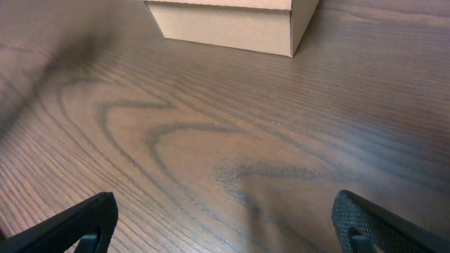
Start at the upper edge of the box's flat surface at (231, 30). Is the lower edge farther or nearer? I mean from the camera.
farther
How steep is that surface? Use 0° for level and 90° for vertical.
86°
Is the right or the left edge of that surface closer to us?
right
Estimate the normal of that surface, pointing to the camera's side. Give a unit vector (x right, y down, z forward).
x=-0.46, y=0.84, z=-0.28
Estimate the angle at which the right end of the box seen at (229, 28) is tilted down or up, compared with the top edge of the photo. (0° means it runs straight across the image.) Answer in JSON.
{"direction": "down", "degrees": 3}
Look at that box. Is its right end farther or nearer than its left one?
nearer
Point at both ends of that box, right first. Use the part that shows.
(312, 34) and (146, 24)
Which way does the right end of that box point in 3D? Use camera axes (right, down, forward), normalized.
x=0.81, y=0.27, z=-0.51
